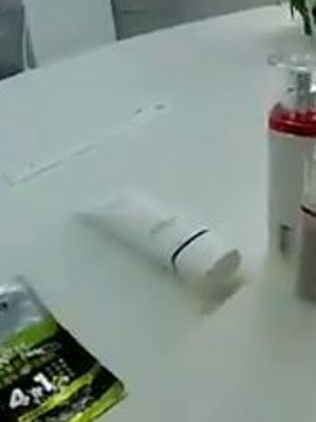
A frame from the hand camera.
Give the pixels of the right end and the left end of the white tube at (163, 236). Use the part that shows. (235, 273) and (91, 197)
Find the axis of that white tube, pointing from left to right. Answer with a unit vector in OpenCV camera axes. [0.60, 0.28, -0.75]
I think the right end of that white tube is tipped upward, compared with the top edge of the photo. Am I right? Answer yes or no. no
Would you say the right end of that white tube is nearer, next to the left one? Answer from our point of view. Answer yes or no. yes
